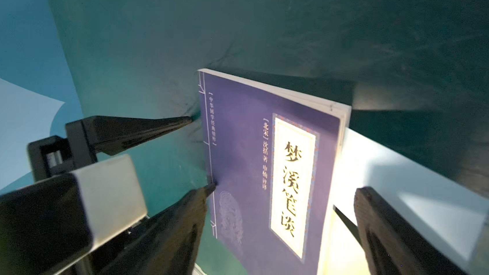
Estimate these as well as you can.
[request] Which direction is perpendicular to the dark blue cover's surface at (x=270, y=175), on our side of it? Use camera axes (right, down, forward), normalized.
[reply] (-0.67, 0.39, -0.63)
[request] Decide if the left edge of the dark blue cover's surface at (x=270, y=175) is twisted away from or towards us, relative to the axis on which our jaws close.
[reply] Away from us
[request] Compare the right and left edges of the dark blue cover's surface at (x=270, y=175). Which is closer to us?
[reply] The right edge
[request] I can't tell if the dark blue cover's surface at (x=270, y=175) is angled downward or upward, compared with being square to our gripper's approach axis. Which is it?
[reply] Upward
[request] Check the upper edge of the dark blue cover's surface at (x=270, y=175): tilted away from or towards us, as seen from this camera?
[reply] Towards us
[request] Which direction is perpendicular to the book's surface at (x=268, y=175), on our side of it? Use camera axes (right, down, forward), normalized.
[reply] (-0.67, 0.39, -0.63)
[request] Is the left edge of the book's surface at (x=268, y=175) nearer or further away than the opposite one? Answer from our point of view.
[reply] Further away
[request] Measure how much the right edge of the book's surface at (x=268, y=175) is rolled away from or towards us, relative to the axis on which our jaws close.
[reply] Towards us by 34 degrees
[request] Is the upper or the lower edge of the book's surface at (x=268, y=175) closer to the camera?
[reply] The upper edge
